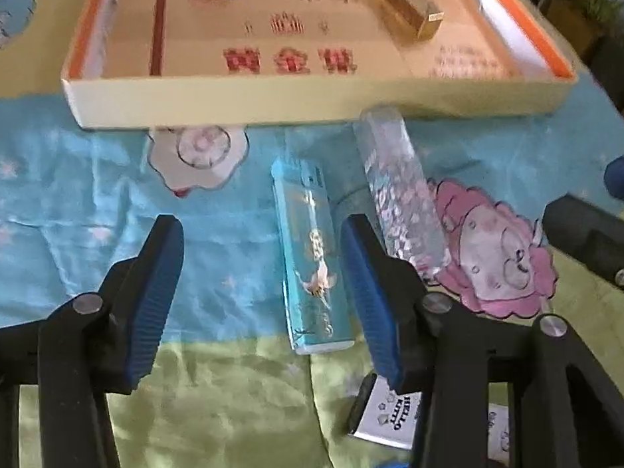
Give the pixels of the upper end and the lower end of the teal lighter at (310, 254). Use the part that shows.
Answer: (296, 154) and (323, 352)
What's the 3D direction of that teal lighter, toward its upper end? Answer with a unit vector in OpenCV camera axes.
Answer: x=-0.14, y=-0.90, z=0.42
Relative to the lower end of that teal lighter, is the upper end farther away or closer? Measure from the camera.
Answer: farther away
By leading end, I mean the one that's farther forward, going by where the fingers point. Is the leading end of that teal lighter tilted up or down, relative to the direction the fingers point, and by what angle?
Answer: up by 33°
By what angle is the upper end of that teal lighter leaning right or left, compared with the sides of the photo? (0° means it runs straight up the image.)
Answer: left by 8°
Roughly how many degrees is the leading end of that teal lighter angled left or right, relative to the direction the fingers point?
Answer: left by 5°
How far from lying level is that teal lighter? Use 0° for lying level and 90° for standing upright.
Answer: 2°
